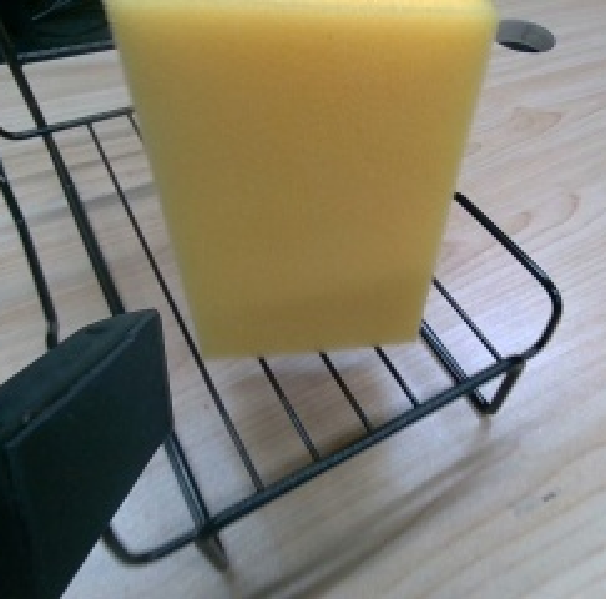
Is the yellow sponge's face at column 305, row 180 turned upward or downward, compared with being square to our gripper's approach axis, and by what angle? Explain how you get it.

Normal (right, down, forward): x=0.04, y=0.72, z=-0.69
Fingers: x=0.12, y=-0.30, z=0.95
Result: 29 deg downward.

